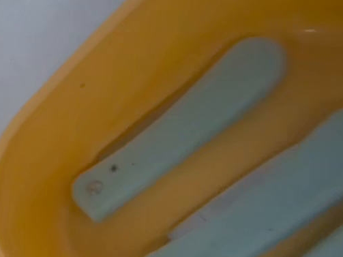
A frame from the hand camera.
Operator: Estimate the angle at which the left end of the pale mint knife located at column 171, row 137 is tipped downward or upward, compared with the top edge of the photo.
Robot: Down by 39°.
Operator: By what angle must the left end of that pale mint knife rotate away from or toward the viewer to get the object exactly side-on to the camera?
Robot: Turn it away from the viewer by 8°.
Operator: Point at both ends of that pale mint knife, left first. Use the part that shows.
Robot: column 81, row 209 and column 283, row 47
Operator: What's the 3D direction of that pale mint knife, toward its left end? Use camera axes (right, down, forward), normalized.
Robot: [-0.73, 0.67, -0.15]
